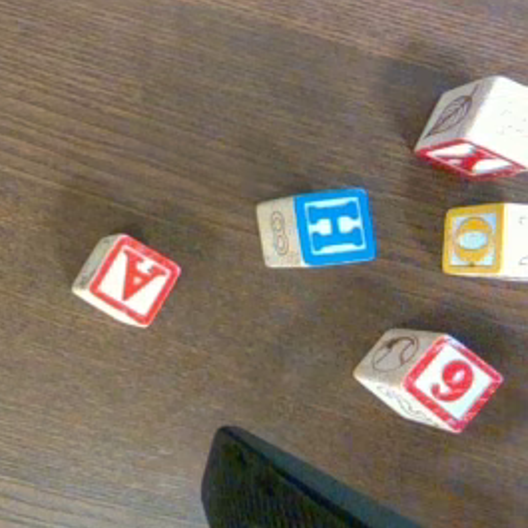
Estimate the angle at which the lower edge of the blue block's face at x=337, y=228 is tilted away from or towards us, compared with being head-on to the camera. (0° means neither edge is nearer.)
3° towards us
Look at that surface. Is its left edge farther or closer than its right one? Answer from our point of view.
closer
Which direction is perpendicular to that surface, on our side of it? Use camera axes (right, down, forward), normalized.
[0.43, 0.00, -0.90]
